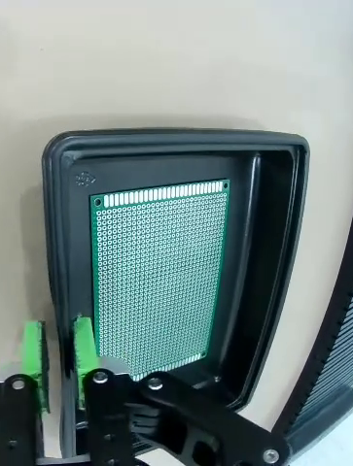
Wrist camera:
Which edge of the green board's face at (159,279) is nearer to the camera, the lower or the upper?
upper
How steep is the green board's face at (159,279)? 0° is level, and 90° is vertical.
1 deg
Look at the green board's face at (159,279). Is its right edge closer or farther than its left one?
farther
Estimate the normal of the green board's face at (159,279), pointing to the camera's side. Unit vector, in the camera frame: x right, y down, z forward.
[0.58, 0.32, -0.75]
